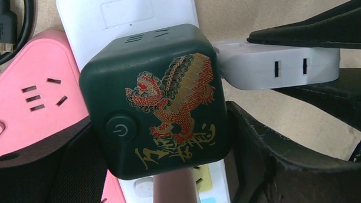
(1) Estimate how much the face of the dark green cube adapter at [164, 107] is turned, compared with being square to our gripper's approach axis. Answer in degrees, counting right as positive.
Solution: 3
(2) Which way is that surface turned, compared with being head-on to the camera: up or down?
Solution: Down
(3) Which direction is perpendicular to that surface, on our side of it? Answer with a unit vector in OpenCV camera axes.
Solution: [0.03, 0.42, -0.91]
